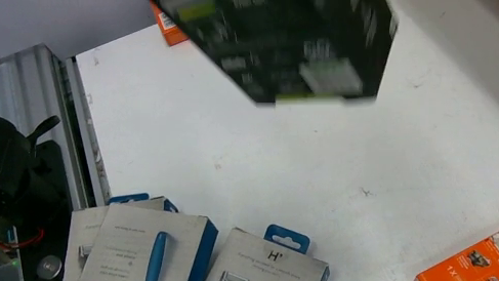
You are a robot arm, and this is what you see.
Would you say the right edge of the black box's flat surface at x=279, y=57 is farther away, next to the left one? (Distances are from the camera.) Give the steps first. Normal (right, down, forward): (-0.28, 0.82, -0.50)
Result: no
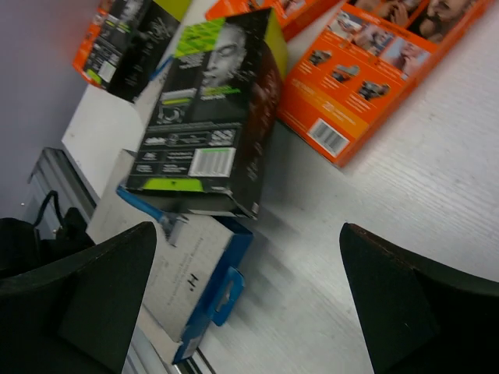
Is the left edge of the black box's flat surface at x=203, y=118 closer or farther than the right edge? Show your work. Normal (right, down, forward): (-0.38, -0.39, -0.84)
Result: farther
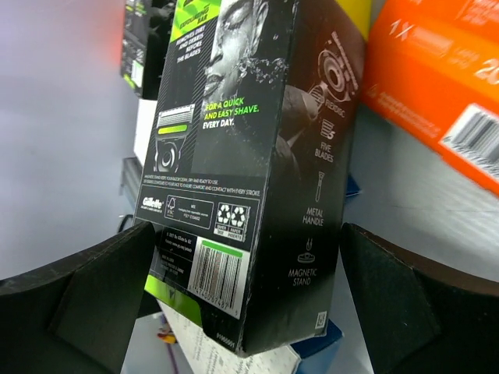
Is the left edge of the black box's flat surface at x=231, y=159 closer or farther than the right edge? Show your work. Normal (right, down, forward): (-0.69, -0.17, -0.70)
Result: farther
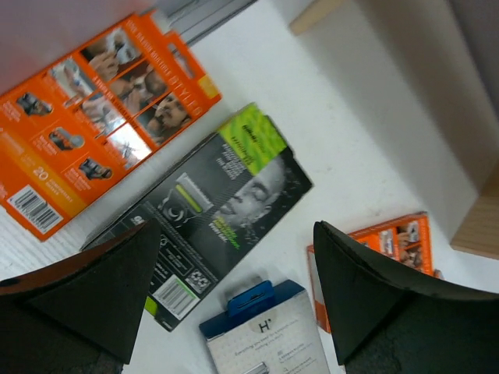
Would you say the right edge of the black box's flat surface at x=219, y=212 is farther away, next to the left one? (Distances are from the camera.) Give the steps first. Normal (right, down, forward): (0.38, 0.02, -0.92)
Result: yes
